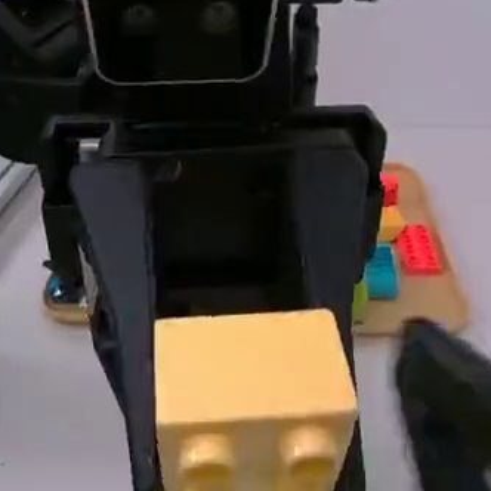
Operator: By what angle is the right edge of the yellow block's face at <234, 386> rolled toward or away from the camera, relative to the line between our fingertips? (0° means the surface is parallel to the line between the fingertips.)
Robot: toward the camera by 3°
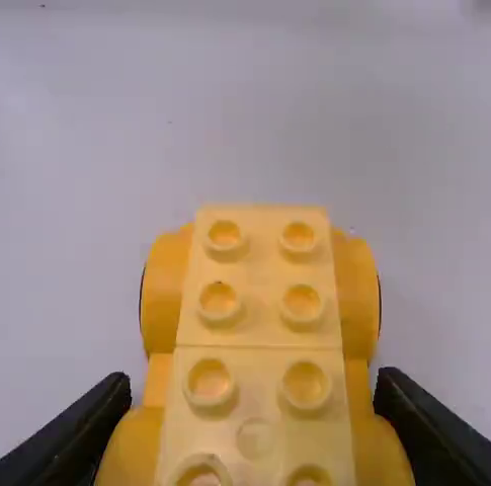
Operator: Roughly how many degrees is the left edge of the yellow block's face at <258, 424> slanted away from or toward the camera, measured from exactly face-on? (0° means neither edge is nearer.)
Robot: toward the camera by 2°
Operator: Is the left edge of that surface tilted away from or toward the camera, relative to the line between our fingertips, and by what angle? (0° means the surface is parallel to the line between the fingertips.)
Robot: toward the camera by 3°
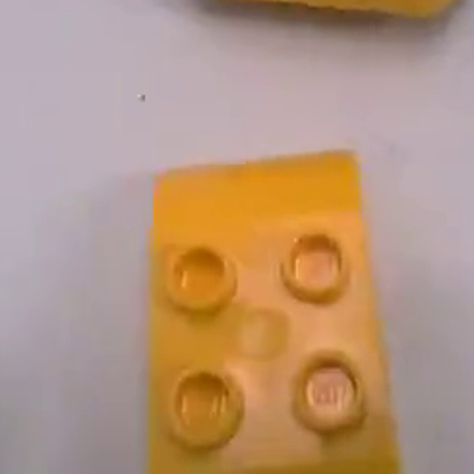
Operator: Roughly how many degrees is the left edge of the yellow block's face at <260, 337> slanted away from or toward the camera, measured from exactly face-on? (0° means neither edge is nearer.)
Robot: away from the camera by 7°
